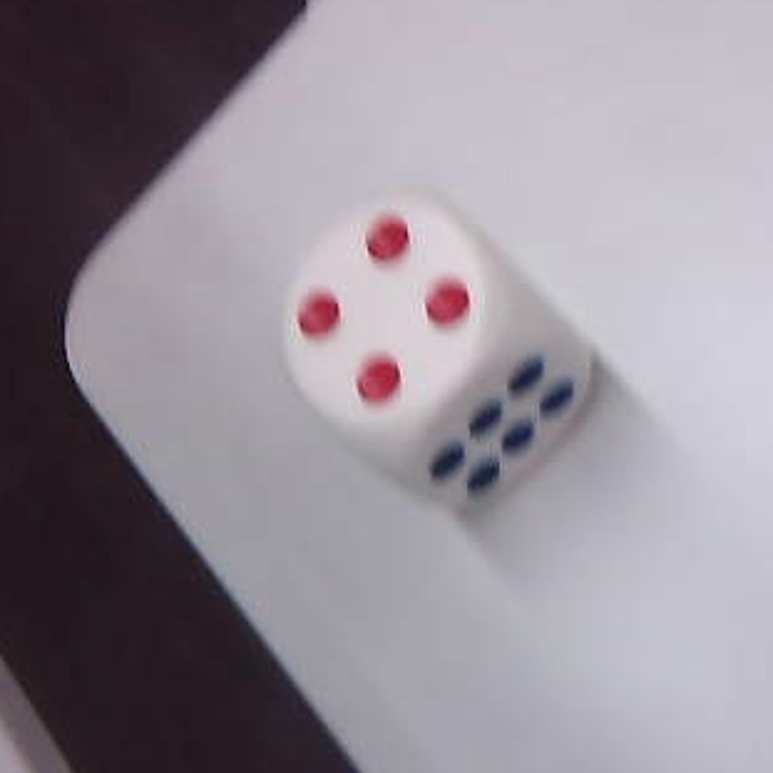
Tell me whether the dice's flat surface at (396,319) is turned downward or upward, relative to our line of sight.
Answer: up
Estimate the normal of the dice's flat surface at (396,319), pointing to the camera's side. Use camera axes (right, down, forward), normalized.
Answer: (-0.43, -0.33, -0.84)
